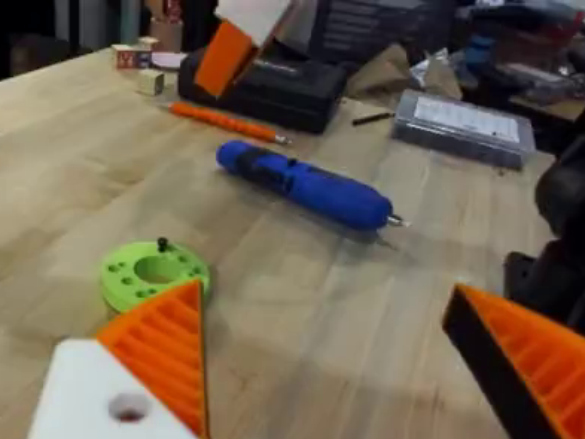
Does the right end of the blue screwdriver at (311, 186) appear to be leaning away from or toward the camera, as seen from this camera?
toward

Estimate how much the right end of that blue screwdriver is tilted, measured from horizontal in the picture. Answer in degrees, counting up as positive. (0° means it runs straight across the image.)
-23

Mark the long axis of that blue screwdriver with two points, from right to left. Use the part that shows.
(407, 226) and (219, 148)

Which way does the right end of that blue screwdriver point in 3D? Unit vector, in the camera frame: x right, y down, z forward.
[0.85, 0.40, -0.35]

